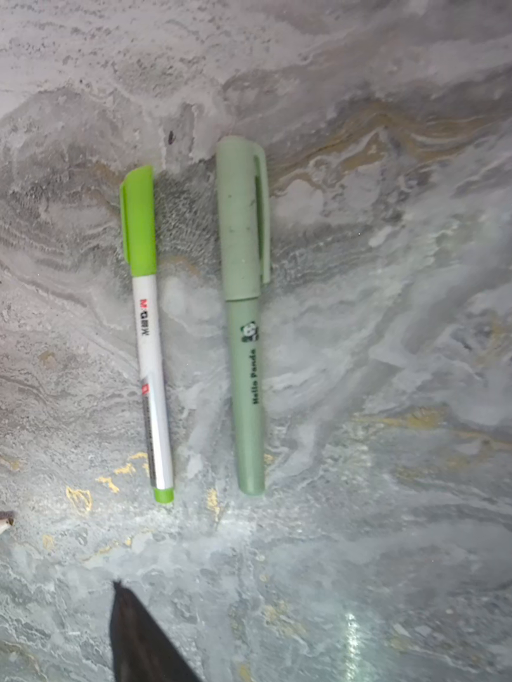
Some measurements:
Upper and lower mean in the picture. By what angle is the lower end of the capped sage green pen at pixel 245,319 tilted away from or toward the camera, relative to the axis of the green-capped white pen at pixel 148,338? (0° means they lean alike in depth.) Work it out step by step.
Ends: lower 249,495; upper 241,132
Axis, upper to lower (right, down, forward): [0.03, 0.99, 0.16]
Other ends: lower 164,504; upper 132,169
Other axis, upper to lower: [0.07, 0.99, 0.16]
Result: 0 deg.
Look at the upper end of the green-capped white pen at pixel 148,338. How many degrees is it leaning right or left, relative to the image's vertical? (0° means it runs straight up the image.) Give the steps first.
Ends: upper 132,169; lower 164,504
Result: 5 deg left.
